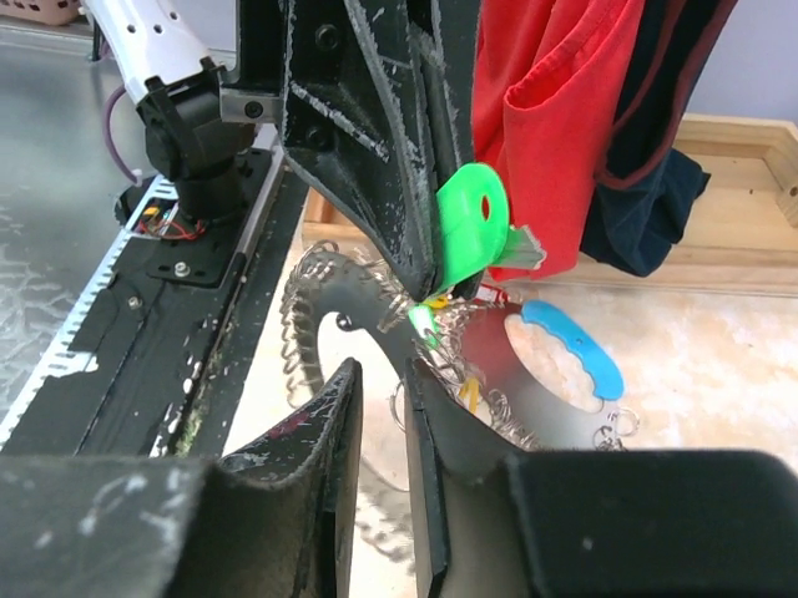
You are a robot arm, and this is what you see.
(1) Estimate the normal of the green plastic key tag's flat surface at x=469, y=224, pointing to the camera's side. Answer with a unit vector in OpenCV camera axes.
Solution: (-0.92, 0.12, -0.37)
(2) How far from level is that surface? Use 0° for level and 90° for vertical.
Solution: 80 degrees.
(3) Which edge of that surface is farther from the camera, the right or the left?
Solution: Left.
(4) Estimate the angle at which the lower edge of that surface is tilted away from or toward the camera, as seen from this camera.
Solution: 6 degrees away.
